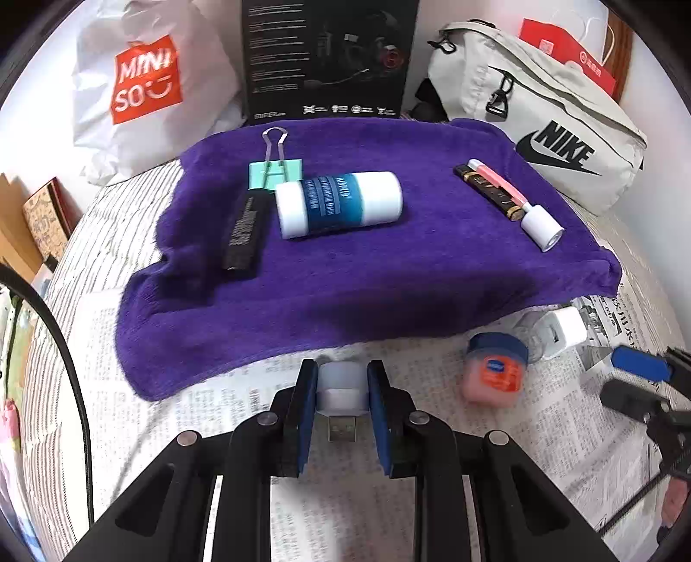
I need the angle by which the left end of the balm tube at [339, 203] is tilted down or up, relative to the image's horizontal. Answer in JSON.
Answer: {"direction": "down", "degrees": 9}
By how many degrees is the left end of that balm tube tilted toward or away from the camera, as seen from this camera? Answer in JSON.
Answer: {"direction": "toward", "degrees": 15}
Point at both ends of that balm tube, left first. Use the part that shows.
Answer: [278, 215] and [402, 195]
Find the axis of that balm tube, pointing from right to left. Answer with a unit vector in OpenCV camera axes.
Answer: (-0.95, 0.22, -0.21)
